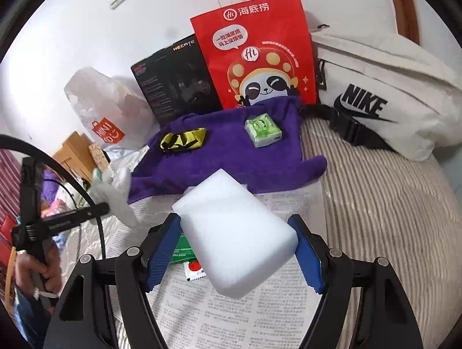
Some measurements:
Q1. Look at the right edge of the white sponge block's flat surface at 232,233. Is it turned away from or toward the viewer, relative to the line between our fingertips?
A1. toward the viewer

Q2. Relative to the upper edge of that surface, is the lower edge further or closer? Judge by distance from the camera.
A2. closer

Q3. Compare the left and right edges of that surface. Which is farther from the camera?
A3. the left edge

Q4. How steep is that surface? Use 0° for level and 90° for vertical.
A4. 12°

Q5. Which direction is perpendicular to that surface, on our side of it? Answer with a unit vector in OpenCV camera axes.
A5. (-0.32, -0.53, -0.79)

